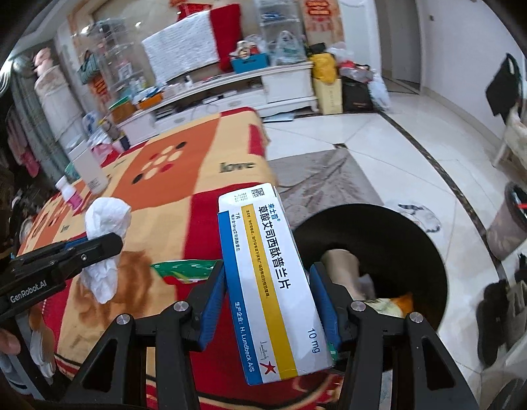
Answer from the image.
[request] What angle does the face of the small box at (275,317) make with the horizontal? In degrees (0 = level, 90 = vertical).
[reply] 8°
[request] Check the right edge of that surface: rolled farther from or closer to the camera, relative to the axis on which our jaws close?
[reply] closer
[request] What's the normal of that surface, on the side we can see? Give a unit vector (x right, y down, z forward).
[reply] (-0.18, -0.60, -0.78)
